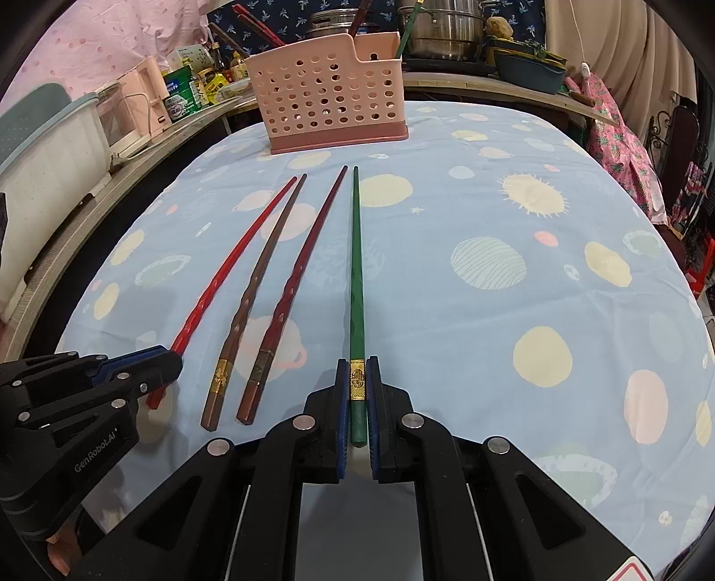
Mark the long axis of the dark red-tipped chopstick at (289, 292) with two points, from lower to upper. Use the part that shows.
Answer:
(243, 423) and (346, 165)
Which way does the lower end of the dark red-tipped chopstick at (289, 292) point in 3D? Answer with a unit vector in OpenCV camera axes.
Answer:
(-0.18, 0.78, -0.60)
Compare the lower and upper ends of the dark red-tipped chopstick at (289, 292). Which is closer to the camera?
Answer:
The lower end.
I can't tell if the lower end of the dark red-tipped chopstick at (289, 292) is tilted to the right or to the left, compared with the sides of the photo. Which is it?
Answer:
To the left.
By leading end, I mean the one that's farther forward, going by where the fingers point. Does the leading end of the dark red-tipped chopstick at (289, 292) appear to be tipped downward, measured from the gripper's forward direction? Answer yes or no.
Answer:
No.
